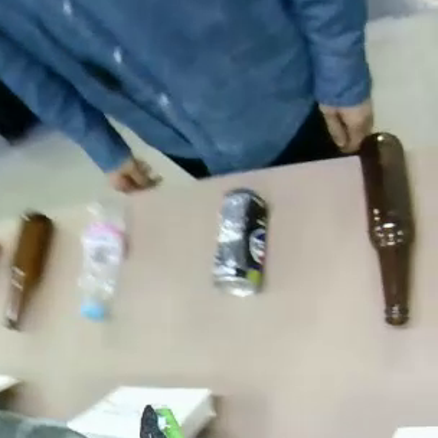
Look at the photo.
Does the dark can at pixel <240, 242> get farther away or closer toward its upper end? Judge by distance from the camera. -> Farther away.
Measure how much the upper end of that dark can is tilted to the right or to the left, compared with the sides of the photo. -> Right by 6°.
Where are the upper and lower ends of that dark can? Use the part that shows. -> <245, 189> and <234, 295>
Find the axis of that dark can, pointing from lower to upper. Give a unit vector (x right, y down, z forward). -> x=0.11, y=-0.90, z=0.41
